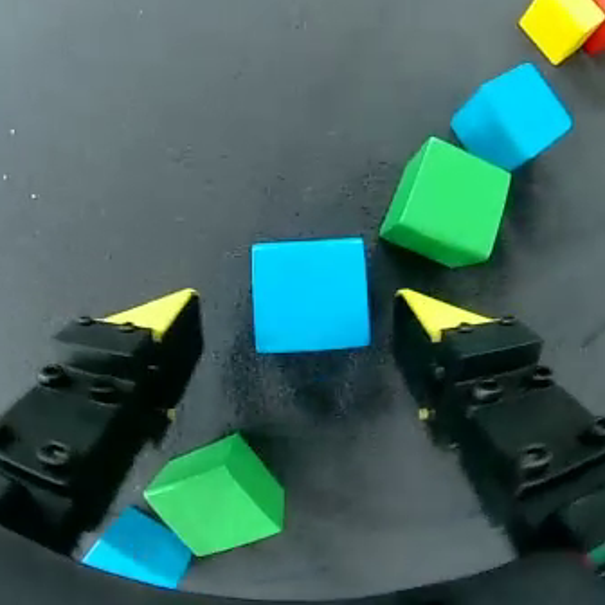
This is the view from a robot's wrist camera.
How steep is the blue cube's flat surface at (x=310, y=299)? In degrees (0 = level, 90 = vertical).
4°
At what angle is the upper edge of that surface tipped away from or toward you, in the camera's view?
toward by 3°
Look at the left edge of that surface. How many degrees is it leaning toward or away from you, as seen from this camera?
away by 1°
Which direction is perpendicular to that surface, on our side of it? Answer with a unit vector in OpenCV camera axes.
x=-0.04, y=0.05, z=-1.00
